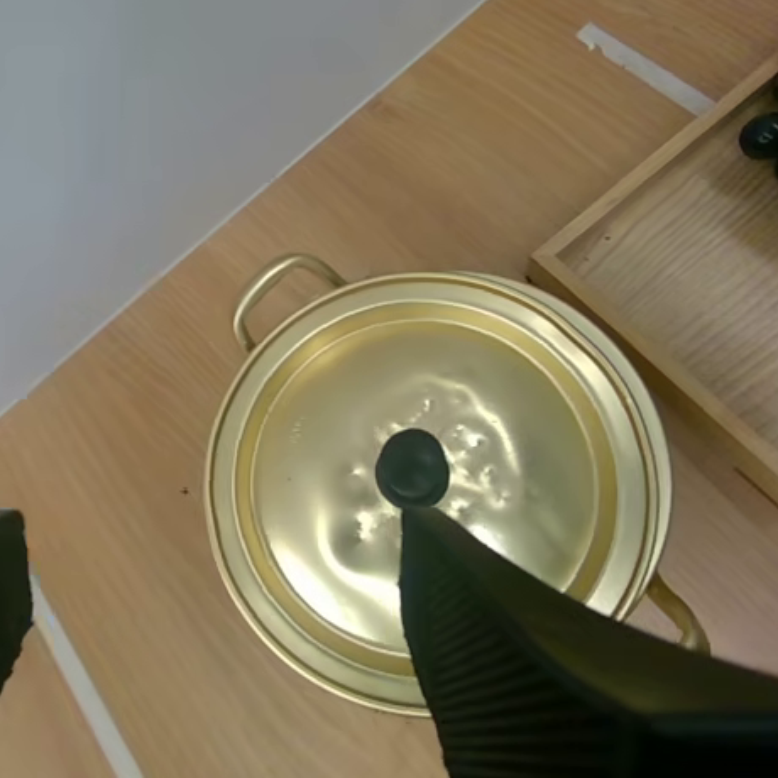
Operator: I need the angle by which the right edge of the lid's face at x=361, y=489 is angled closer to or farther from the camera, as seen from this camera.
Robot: Closer to the camera by 7 deg.
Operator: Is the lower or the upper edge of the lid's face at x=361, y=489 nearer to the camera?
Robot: The lower edge.
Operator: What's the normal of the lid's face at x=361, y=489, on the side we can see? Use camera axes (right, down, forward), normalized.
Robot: x=-0.08, y=-0.30, z=-0.95
